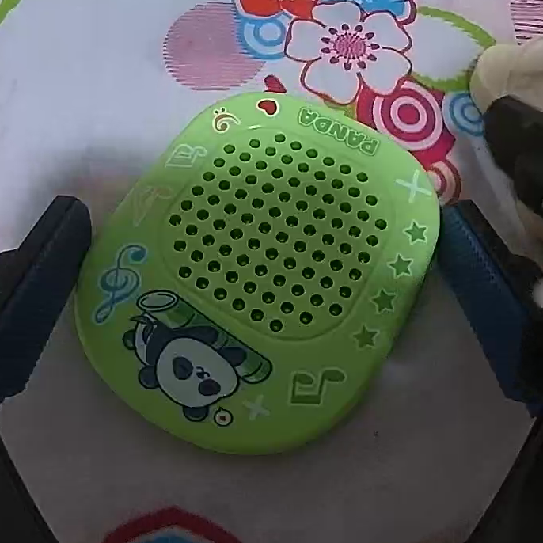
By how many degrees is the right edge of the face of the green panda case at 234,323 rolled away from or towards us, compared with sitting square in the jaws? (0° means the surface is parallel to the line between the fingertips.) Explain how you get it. Normal (right, down, forward): x=0.01, y=-0.31, z=-0.95
Line between the fingertips: x=1.00, y=0.00, z=0.04
Result: 2° towards
